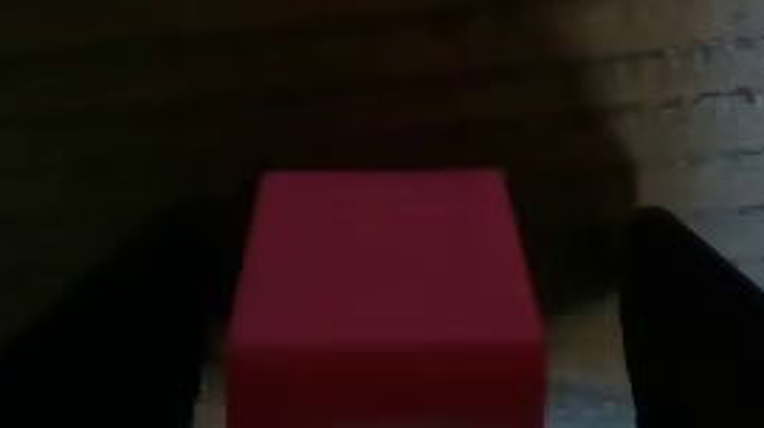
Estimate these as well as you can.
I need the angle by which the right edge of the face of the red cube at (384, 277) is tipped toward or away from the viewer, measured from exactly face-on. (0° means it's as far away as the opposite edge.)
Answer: 0°
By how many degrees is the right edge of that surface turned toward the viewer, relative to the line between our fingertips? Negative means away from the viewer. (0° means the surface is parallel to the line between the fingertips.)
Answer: 1
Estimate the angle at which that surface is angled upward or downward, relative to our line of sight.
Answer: 52° up
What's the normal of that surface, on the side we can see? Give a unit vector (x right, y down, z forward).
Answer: x=0.00, y=-0.82, z=-0.57
